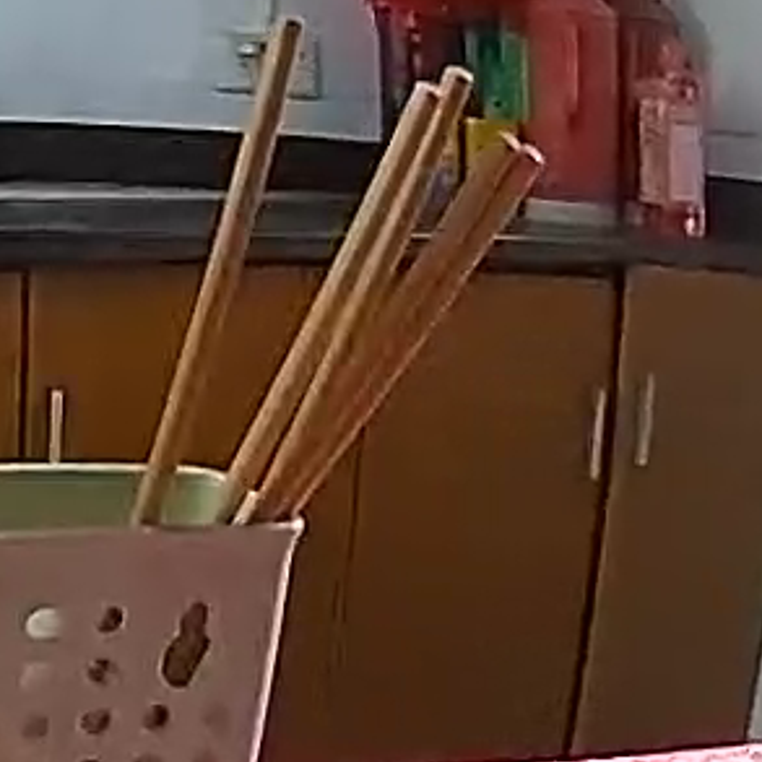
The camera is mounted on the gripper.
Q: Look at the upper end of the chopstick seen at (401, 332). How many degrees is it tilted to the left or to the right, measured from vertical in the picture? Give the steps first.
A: Ends: upper (526, 142); lower (268, 518)
Result: To the right by 34°.
